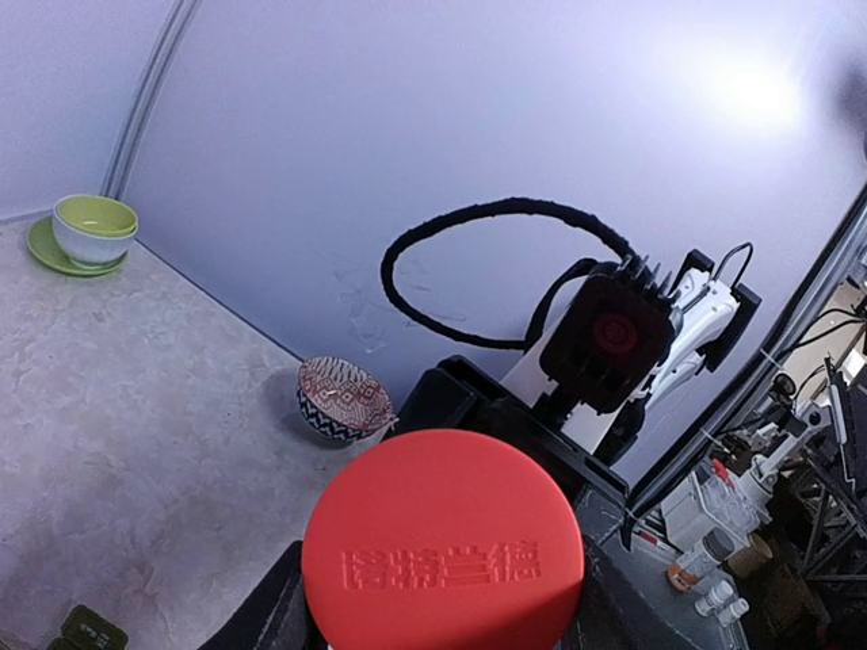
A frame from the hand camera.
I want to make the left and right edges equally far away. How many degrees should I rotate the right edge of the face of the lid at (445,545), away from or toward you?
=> Turn it toward me by 2 degrees
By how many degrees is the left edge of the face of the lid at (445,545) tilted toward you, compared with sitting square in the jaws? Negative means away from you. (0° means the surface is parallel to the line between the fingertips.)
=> 2
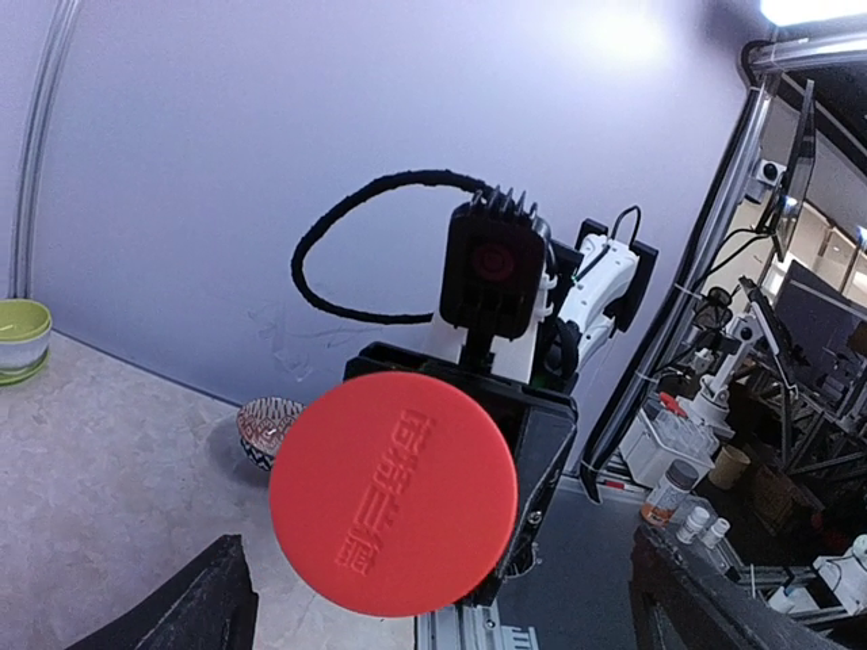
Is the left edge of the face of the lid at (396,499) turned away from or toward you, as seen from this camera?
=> Away
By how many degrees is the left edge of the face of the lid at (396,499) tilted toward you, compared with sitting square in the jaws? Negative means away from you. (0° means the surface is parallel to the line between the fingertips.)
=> -5
